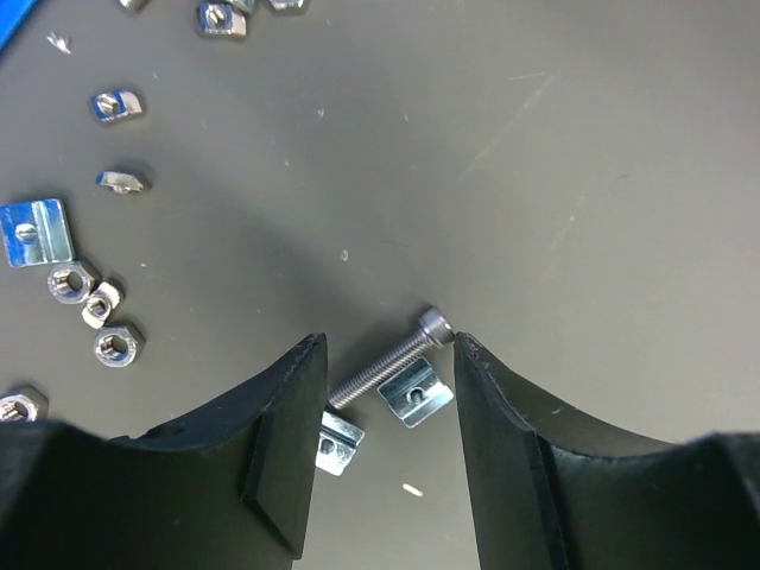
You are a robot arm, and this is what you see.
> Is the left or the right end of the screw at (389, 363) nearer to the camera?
right
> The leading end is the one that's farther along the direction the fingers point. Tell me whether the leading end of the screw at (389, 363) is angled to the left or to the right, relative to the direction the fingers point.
right
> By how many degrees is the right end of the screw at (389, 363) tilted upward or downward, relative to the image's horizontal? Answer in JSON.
{"direction": "up", "degrees": 35}
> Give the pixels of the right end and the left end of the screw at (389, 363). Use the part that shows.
(447, 321) and (330, 405)
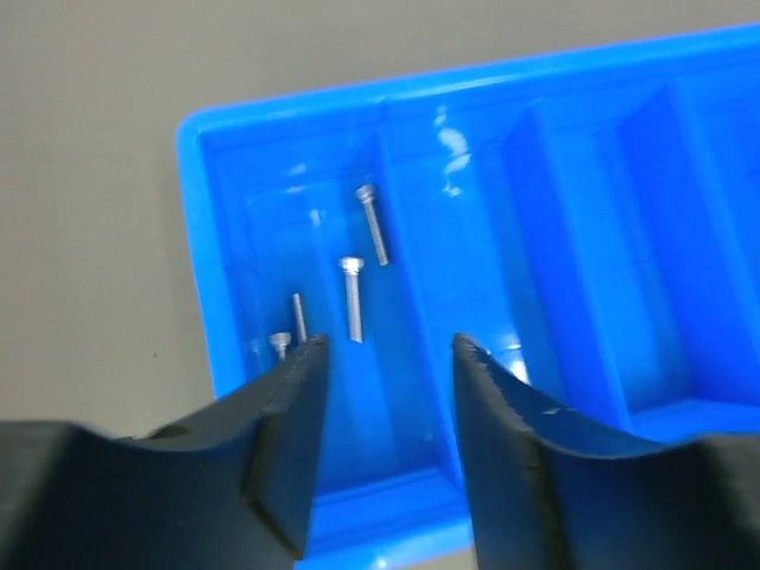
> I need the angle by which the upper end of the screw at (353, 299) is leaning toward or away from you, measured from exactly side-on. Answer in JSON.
{"direction": "away", "degrees": 5}
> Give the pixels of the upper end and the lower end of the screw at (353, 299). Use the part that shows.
(350, 256) and (356, 342)
